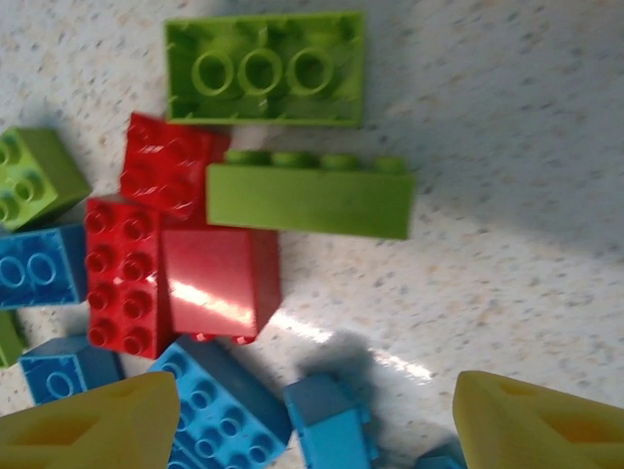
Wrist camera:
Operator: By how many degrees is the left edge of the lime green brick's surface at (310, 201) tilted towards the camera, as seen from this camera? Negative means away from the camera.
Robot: -12
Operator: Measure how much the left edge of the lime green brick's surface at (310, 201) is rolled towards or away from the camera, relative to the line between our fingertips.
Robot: 12° away from the camera
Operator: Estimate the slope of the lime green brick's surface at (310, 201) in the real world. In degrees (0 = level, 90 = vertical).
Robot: 1°
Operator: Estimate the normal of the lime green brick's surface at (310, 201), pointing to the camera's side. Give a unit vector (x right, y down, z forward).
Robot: [-0.21, 0.19, -0.96]
